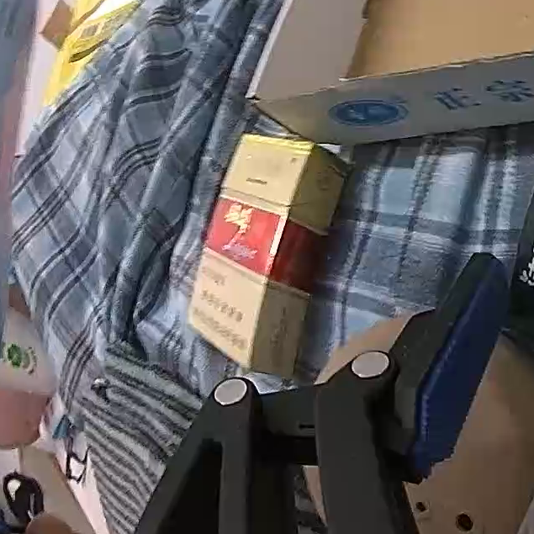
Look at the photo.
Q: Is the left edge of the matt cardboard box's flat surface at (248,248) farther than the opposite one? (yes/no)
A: yes
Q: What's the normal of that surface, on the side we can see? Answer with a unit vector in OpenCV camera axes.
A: (-0.77, -0.24, -0.59)
